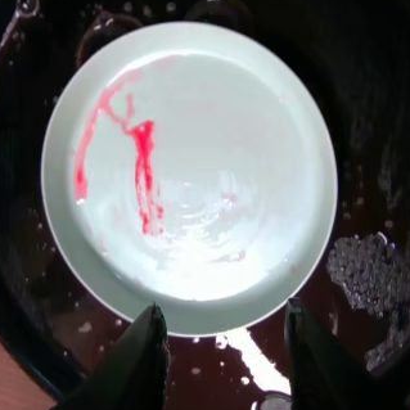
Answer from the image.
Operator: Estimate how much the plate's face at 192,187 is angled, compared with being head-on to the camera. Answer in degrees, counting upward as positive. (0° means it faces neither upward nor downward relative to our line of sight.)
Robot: -7
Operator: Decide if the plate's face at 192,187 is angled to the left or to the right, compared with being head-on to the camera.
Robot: left
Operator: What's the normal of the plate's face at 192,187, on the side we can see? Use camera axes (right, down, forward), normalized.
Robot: [-0.32, 0.16, -0.93]
